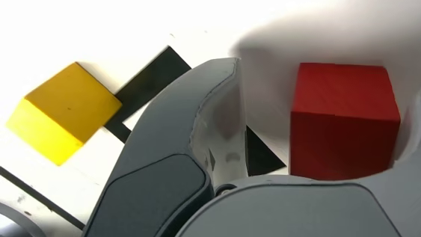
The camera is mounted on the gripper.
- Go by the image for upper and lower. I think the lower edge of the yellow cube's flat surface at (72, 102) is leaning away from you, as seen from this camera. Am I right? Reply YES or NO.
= NO
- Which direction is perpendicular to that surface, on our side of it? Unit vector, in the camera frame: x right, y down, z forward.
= [0.65, -0.40, -0.65]
